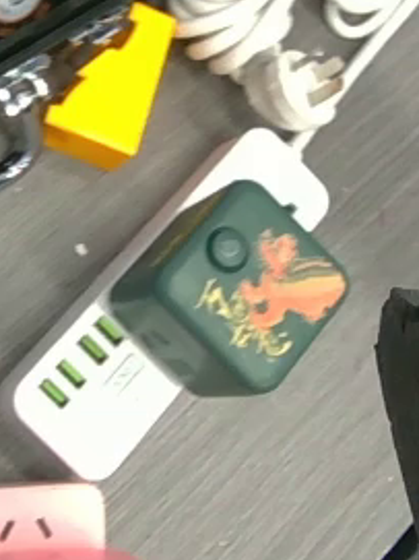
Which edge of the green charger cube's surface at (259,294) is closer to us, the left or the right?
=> the left edge
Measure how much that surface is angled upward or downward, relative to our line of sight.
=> 7 degrees upward
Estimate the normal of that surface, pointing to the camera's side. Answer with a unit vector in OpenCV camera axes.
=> [0.37, -0.13, -0.92]
